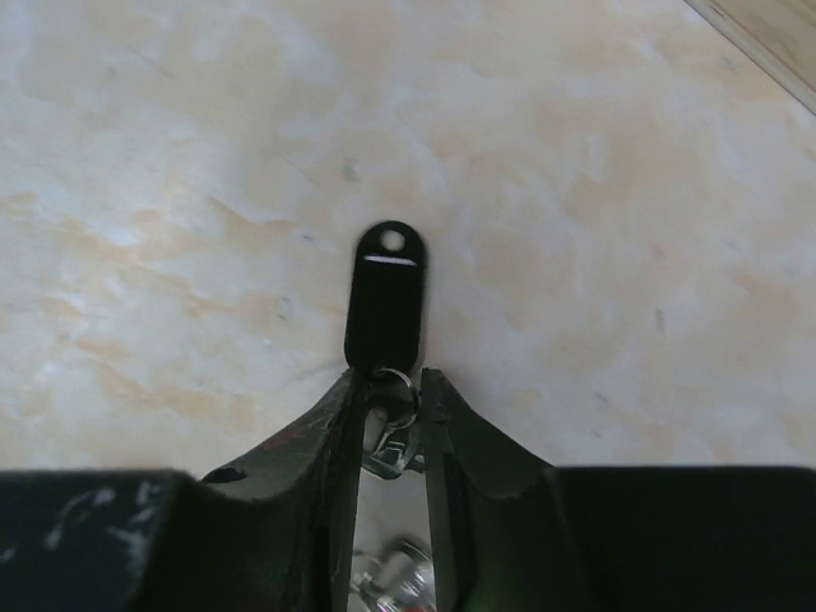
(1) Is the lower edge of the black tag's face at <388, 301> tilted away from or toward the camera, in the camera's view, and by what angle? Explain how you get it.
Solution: Normal (right, down, forward): (-0.02, -0.05, -1.00)
Result: 4° toward.
